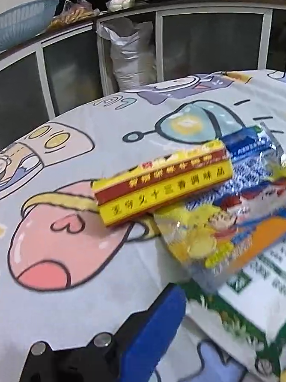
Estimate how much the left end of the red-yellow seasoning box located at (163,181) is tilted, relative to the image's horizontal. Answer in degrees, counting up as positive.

-21

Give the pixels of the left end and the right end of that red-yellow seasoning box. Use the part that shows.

(98,209) and (230,157)

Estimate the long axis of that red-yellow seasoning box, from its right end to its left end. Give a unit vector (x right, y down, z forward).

x=-0.94, y=0.35, z=0.00

